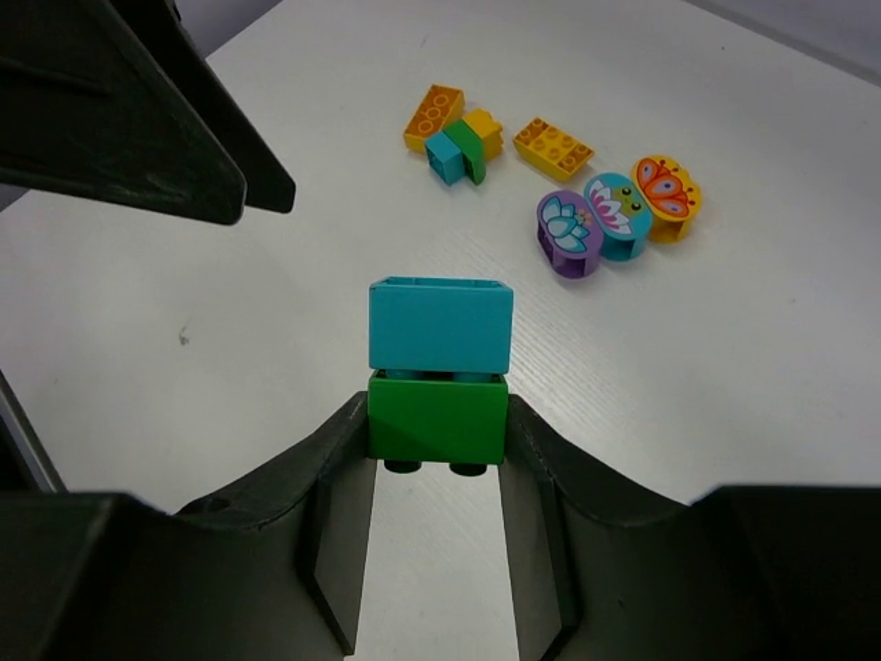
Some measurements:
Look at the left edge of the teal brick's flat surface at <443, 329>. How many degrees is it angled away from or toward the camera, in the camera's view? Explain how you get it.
Normal (right, down, forward): x=-0.04, y=0.18, z=-0.98
Result: 2° away
